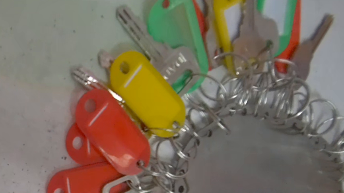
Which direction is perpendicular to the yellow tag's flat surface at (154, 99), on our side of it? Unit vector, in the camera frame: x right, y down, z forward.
x=0.62, y=-0.06, z=-0.78
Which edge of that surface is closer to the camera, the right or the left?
the left edge
